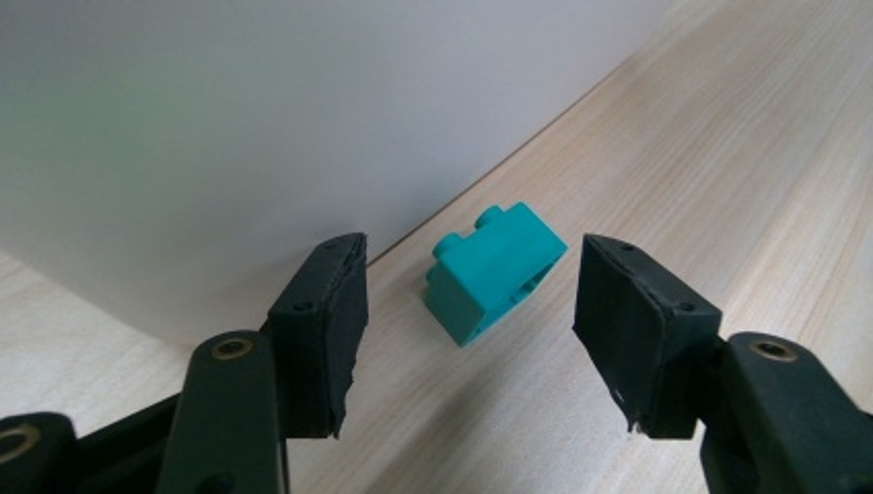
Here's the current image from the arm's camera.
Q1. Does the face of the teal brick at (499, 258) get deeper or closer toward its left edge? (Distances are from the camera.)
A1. closer

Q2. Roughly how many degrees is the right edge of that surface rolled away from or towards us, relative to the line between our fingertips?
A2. 7° away

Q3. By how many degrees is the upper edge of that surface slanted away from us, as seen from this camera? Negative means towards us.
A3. 27

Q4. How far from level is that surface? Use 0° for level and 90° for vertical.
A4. 1°

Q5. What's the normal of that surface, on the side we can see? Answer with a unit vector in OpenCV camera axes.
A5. x=0.12, y=-0.47, z=-0.88

